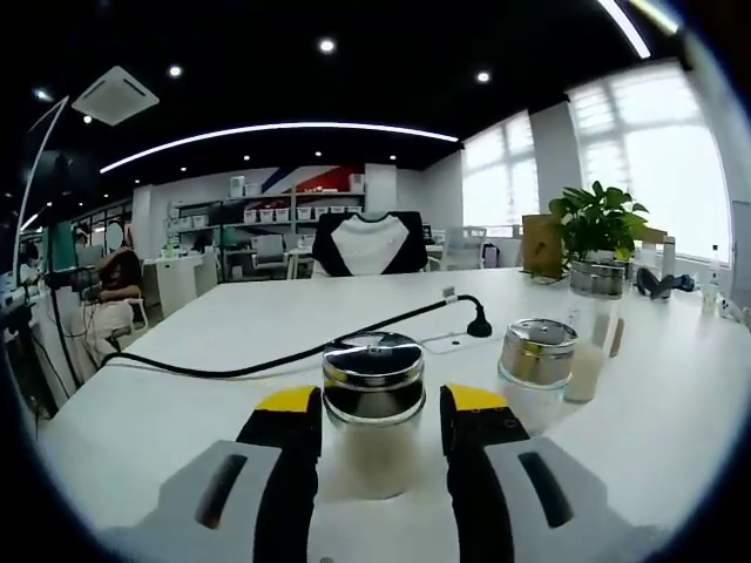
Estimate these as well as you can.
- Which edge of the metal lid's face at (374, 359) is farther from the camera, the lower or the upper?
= The upper edge.
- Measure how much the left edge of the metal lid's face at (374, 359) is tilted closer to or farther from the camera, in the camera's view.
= Farther from the camera by 3 degrees.
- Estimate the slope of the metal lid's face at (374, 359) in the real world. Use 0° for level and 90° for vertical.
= 4 degrees.
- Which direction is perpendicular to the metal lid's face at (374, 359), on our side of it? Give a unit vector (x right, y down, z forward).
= (-0.02, -0.97, -0.24)
